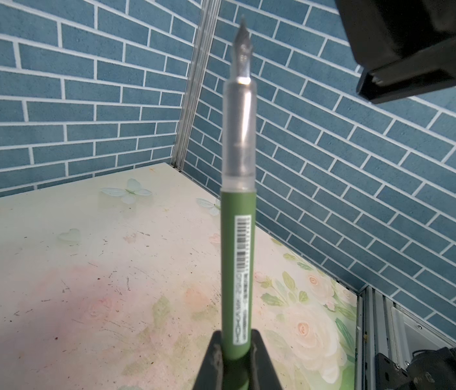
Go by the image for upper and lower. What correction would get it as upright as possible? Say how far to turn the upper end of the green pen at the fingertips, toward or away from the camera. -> turn it 19 deg toward the camera
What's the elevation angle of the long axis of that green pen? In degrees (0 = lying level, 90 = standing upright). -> 61 deg
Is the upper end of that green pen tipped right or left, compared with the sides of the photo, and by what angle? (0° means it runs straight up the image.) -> 1 deg right
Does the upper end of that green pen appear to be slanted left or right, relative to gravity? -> left
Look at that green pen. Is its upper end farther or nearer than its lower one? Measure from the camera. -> nearer
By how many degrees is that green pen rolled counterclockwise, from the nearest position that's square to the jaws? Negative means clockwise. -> -1
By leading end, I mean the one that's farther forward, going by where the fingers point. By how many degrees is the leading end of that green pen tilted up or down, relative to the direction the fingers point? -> 75 deg up
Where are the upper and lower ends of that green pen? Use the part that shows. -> (241, 21) and (235, 361)
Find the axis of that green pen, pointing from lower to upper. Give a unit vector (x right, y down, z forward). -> [0.01, -0.99, -0.12]
